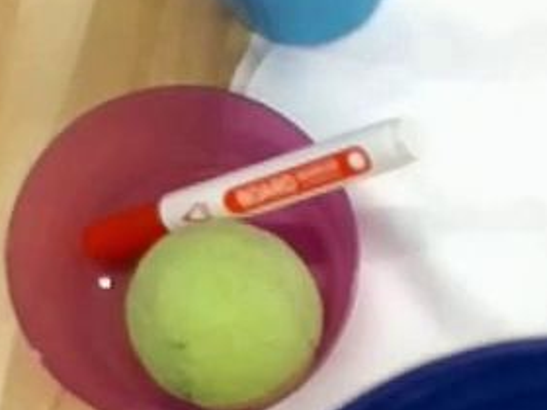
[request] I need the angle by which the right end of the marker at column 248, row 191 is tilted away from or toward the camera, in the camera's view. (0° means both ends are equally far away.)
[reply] Toward the camera by 38 degrees.
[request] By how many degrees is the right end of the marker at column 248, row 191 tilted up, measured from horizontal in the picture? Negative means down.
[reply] 18
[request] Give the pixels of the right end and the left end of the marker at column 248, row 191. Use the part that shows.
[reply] column 408, row 140 and column 82, row 244
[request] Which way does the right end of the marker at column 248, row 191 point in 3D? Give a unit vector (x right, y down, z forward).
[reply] x=0.76, y=-0.27, z=-0.59
